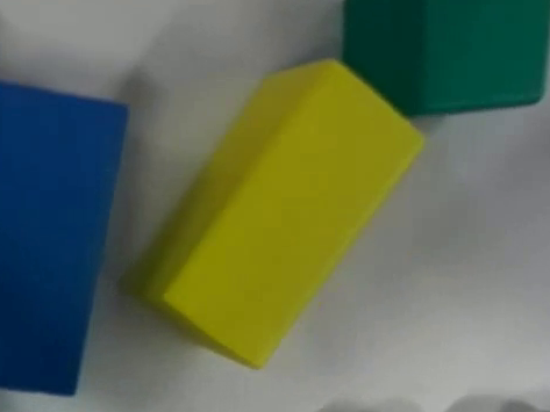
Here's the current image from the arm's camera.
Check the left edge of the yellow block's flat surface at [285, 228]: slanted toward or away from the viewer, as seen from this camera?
toward
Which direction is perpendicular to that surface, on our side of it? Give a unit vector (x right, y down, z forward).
(0.45, 0.03, -0.89)
